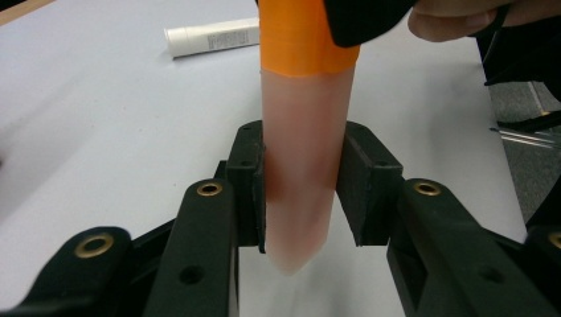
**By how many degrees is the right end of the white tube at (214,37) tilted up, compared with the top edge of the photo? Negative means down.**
8

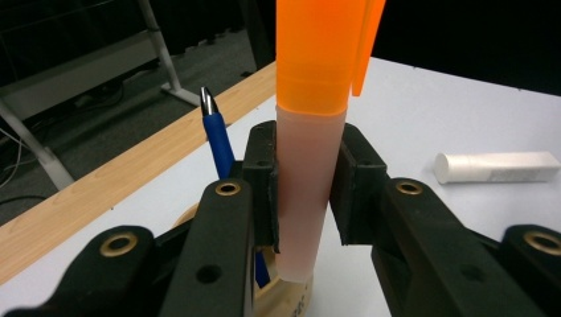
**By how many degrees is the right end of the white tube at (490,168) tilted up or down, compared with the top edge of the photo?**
0°.

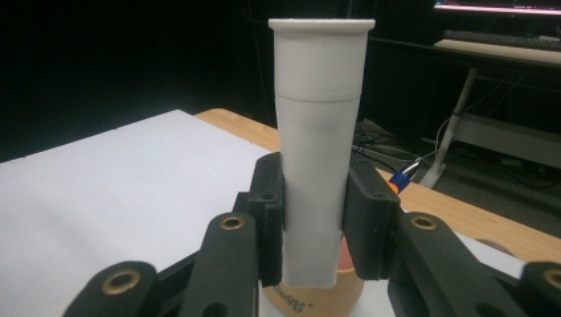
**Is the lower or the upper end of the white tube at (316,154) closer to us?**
Upper.

